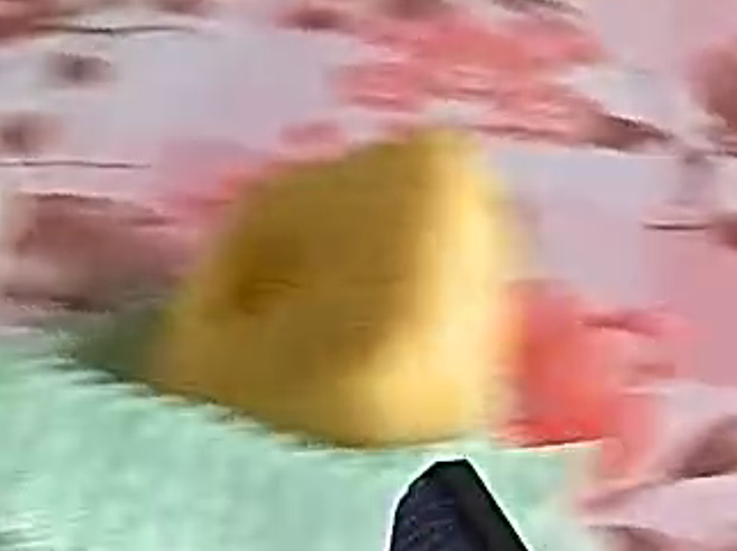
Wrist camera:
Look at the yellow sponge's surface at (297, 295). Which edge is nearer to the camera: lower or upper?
the lower edge
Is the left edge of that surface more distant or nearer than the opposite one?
more distant
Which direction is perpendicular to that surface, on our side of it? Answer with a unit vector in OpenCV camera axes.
x=-0.48, y=-0.67, z=-0.57
